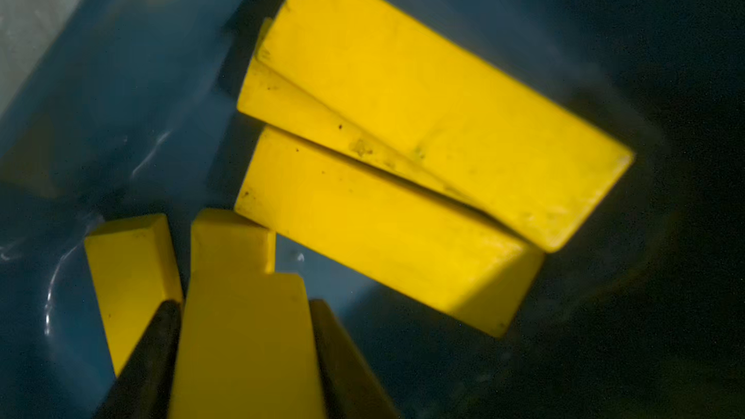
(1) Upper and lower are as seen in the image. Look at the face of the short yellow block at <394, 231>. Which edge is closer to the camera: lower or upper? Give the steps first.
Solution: Normal (right, down, forward): x=0.13, y=0.41, z=-0.90
Result: the upper edge
